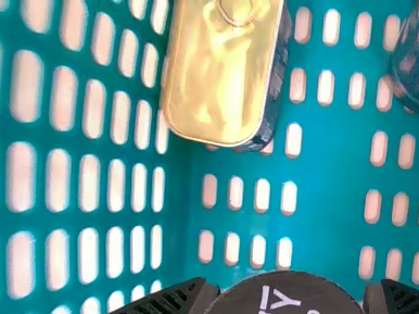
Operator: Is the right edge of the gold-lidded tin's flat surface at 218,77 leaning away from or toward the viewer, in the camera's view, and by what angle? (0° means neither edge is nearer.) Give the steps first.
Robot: Normal (right, down, forward): x=-0.30, y=-0.05, z=-0.95
Result: toward the viewer by 16°
